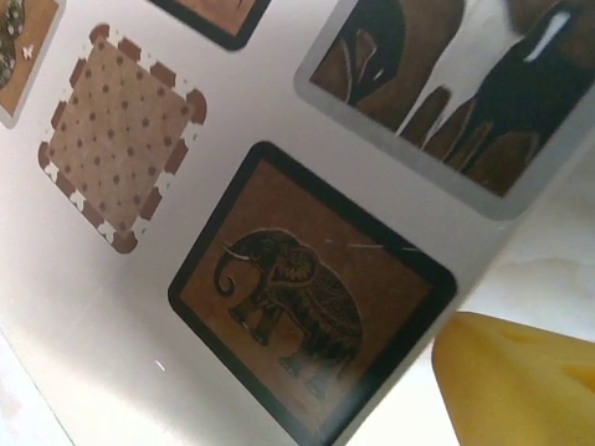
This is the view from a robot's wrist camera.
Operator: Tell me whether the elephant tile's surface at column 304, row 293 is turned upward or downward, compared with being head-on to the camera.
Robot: down
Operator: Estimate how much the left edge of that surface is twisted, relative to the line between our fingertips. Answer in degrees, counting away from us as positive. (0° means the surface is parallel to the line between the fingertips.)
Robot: 35
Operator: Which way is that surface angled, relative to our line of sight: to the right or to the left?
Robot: left
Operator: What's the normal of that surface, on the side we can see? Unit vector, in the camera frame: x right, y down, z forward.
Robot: x=-0.40, y=0.08, z=-0.91
